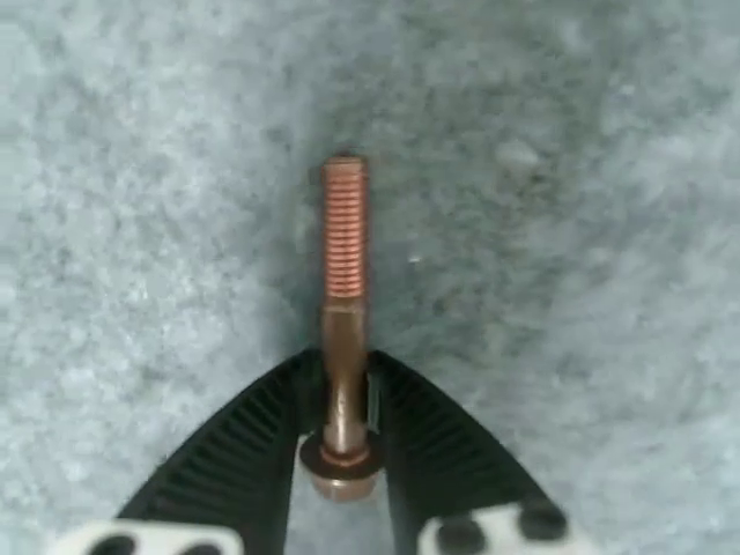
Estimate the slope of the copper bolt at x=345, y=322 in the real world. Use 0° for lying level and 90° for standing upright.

10 degrees

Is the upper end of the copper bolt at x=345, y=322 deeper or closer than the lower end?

Closer

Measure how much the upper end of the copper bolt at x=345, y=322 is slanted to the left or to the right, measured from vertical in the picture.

0 degrees

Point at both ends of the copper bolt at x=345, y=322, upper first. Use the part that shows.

x=345, y=156 and x=345, y=500

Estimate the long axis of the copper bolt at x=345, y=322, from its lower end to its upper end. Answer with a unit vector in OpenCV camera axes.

x=0.01, y=-0.98, z=-0.21

